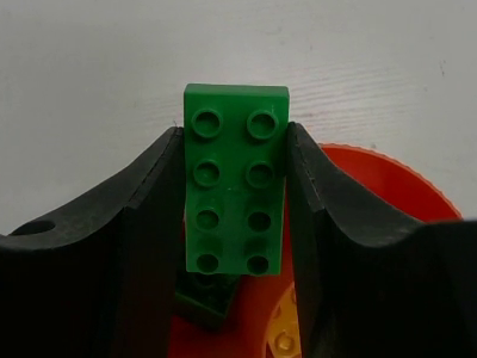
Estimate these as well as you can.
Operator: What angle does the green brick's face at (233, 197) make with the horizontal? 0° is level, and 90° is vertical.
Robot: 27 degrees
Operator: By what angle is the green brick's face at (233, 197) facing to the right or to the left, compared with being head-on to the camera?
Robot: To the left by 3 degrees
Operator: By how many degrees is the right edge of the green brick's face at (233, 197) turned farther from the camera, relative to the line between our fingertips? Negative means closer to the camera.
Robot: 0
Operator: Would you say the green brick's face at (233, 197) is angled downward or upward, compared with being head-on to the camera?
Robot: Downward
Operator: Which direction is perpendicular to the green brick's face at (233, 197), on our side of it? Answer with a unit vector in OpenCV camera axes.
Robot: [-0.04, 0.38, -0.92]
